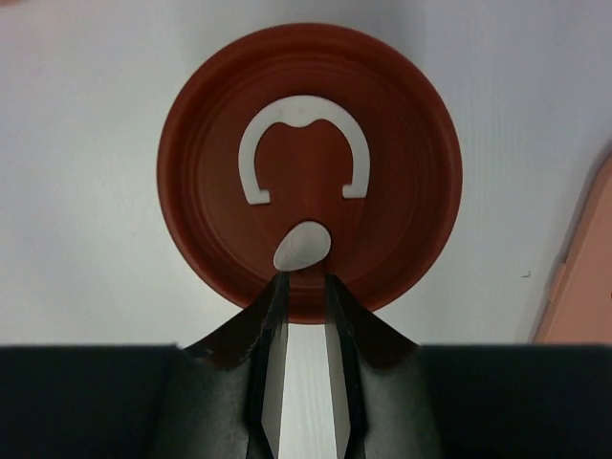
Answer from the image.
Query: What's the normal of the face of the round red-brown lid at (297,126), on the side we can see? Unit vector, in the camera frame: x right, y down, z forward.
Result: (-0.09, 0.24, -0.97)
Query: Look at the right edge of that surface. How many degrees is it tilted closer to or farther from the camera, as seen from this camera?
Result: closer to the camera by 6 degrees
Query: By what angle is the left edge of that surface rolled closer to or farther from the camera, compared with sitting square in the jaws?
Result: farther from the camera by 4 degrees
